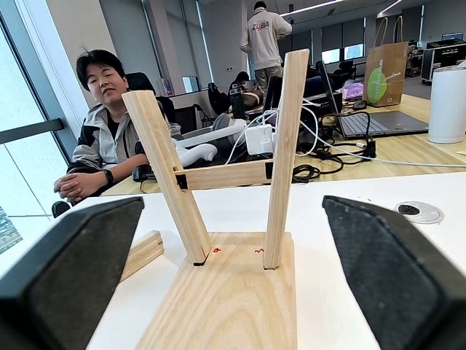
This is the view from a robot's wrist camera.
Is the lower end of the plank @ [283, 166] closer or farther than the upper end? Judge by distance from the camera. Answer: Farther
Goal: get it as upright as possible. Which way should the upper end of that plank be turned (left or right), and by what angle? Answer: Turn it 12 deg left
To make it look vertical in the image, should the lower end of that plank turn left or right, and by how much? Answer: Turn it 7 deg right
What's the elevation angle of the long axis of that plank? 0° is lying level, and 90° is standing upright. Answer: 75 deg
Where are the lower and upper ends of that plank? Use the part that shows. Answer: [270, 269] and [299, 49]
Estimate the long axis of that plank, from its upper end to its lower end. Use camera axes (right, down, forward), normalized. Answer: (-0.05, 0.96, 0.26)
